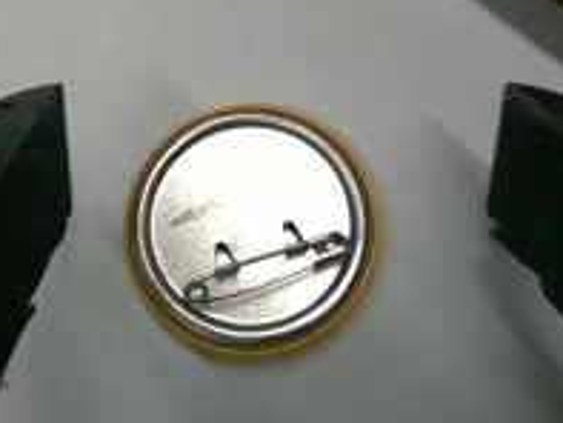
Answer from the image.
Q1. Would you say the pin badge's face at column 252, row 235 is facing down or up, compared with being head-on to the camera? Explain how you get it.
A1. Normal (right, down, forward): x=-0.01, y=-0.26, z=-0.97
Result: up

